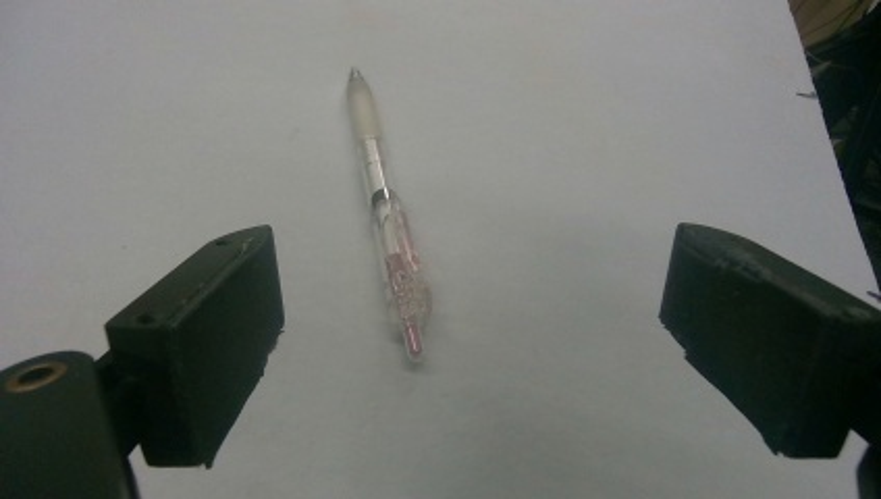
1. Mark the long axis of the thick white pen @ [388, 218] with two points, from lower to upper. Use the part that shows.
[424, 358] and [350, 69]
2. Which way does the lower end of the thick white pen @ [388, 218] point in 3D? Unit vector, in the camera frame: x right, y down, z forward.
x=0.26, y=0.79, z=-0.55
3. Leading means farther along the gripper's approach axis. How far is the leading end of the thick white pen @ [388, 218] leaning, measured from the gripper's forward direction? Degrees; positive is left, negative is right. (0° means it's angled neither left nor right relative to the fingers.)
18
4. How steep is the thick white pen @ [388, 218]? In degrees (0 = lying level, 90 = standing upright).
2°
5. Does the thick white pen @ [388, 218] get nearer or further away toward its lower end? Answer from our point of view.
nearer
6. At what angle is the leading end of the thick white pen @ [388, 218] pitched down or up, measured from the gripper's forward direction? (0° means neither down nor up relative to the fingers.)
37° up
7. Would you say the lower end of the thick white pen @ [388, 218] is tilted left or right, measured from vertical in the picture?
right
